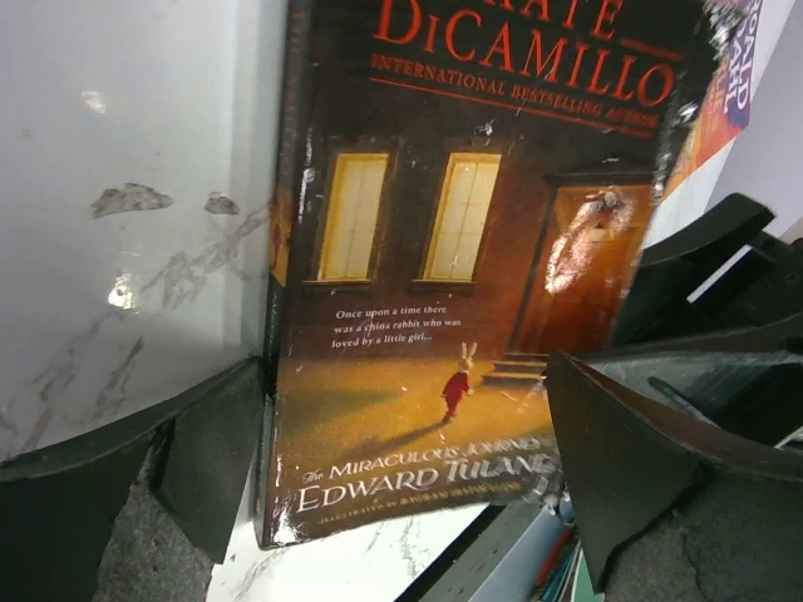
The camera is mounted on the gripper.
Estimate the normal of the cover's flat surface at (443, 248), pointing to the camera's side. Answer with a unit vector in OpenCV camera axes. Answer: x=0.35, y=0.46, z=-0.82
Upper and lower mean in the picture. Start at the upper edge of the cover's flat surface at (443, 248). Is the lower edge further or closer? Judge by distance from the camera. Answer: further
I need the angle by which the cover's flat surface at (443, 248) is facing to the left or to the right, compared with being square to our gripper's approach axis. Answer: 23° right
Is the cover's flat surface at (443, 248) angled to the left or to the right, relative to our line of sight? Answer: right
